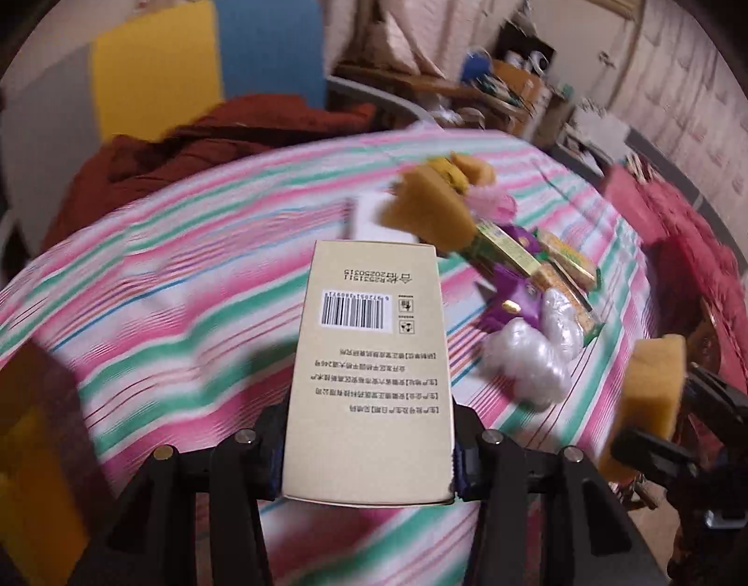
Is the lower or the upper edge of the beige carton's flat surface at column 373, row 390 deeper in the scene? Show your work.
Normal (right, down, forward): x=0.04, y=-0.58, z=-0.82
Result: The upper edge.
